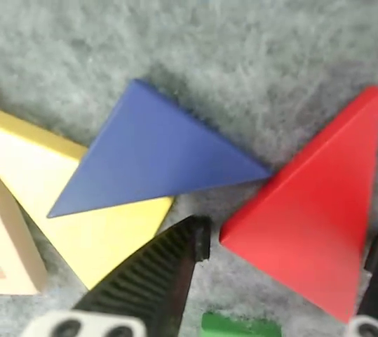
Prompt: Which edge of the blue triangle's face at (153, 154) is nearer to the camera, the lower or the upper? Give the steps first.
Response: Normal (right, down, forward): x=-0.11, y=0.49, z=-0.87
Result: Upper.

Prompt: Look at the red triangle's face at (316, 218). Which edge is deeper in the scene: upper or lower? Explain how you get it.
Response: Normal (right, down, forward): x=-0.11, y=0.51, z=-0.85
Result: Lower.

